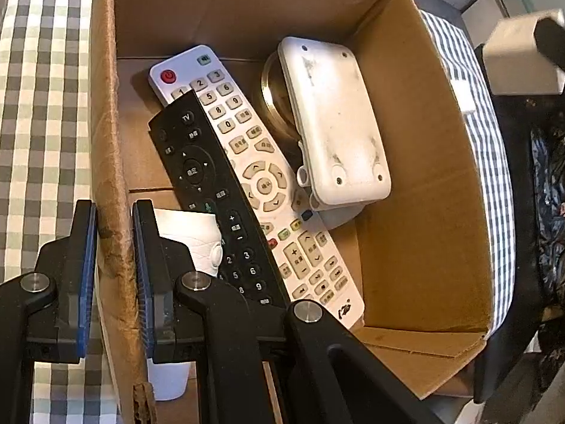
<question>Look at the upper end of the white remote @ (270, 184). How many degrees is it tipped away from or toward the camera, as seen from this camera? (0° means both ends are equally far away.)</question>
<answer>Toward by 4 deg</answer>
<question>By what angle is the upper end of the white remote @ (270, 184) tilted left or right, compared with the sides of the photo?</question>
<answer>Left by 29 deg</answer>
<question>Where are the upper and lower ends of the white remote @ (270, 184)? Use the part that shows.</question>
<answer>(183, 43) and (343, 331)</answer>
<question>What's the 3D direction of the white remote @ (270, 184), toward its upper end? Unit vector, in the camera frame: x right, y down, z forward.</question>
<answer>x=-0.49, y=-0.86, z=-0.14</answer>
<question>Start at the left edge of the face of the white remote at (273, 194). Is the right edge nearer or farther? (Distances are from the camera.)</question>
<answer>Farther</answer>
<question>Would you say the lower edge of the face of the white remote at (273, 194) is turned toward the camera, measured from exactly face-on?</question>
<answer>Yep</answer>
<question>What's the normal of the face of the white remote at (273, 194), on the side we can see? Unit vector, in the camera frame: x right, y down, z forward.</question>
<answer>x=0.51, y=-0.16, z=-0.85</answer>
